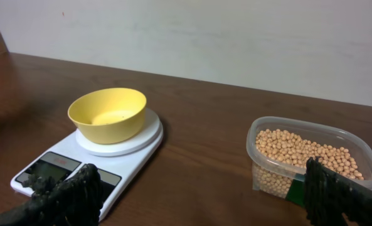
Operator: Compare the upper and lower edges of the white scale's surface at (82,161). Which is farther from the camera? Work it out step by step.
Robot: Normal (right, down, forward): [-0.05, -0.80, -0.60]
Result: the upper edge
